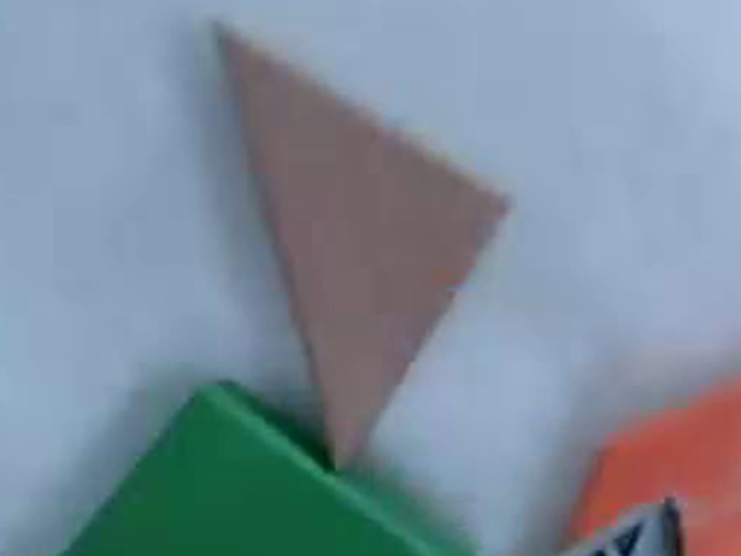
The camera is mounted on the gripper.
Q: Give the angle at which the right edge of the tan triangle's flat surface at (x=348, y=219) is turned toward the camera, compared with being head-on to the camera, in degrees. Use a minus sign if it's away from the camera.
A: 8
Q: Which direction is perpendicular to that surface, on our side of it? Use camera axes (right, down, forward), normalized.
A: (-0.12, 0.03, -0.99)
